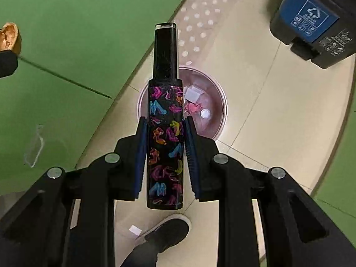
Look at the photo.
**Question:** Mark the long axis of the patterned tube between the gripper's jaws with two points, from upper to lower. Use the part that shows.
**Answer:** 165,23 and 165,209

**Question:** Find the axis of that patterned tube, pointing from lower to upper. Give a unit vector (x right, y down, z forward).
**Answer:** (-0.02, -0.99, 0.12)

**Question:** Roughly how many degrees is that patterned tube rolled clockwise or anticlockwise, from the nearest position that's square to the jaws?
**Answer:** 0°

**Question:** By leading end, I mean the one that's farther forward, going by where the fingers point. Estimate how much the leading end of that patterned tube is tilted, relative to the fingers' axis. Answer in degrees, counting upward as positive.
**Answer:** 51

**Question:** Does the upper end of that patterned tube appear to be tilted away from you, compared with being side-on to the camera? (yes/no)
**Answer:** yes

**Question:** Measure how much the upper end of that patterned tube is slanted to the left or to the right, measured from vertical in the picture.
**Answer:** 0°

